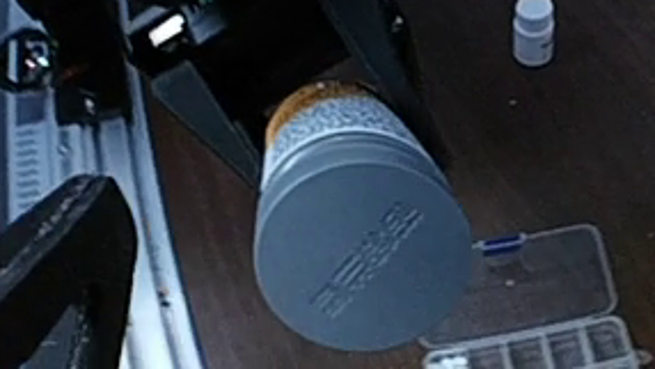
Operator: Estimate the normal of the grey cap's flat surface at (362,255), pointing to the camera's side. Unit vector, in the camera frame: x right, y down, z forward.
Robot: (0.12, 0.27, -0.95)
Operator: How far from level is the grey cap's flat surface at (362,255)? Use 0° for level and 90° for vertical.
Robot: 51°
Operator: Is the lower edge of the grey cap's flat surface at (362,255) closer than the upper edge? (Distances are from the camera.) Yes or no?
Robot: no
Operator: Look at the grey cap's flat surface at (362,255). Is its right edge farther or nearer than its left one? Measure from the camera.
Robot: farther
